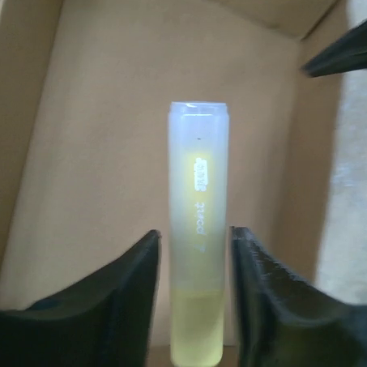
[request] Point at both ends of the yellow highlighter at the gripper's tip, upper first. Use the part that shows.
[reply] (201, 102) and (196, 366)
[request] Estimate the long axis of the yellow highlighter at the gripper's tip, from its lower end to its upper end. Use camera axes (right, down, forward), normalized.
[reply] [0.01, -0.97, -0.25]
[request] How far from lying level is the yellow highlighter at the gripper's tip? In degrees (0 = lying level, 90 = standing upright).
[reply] 18°
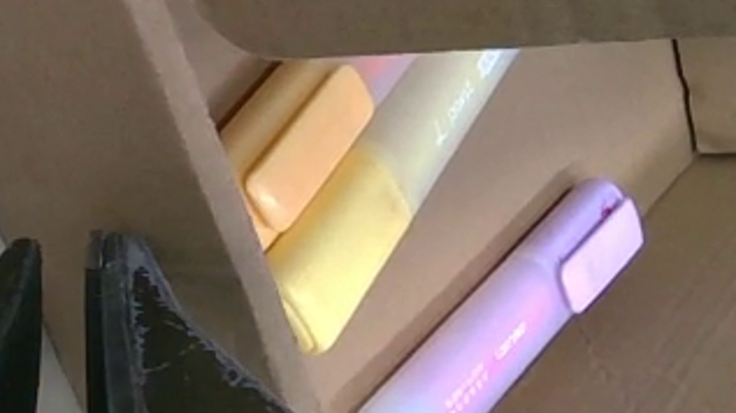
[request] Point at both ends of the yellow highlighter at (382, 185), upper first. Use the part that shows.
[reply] (487, 35) and (278, 331)
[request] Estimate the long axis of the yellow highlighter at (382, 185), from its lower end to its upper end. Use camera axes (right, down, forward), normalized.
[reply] [0.47, -0.67, 0.58]
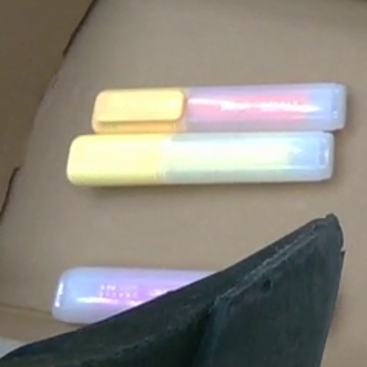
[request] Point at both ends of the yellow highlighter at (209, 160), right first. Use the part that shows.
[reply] (332, 157) and (68, 163)
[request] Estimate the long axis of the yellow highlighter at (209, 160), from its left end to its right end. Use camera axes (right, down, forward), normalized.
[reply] [0.92, 0.00, -0.40]
